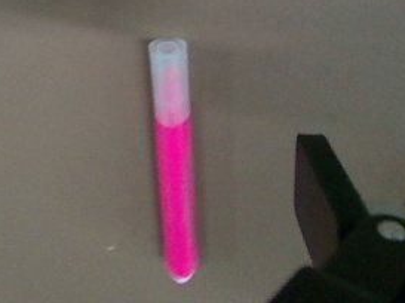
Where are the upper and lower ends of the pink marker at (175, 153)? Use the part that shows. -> (169, 38) and (181, 283)
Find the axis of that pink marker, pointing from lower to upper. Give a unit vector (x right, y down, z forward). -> [-0.01, -0.75, -0.66]
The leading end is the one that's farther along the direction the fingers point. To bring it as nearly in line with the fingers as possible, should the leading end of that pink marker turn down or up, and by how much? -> Turn it 73 degrees up.
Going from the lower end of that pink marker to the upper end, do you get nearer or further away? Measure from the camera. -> Nearer.
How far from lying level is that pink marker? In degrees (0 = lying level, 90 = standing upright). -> 0 degrees.
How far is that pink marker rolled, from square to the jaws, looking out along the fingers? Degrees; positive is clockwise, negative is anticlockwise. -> -2
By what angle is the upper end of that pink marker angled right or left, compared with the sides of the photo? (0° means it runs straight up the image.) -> 3 degrees left.
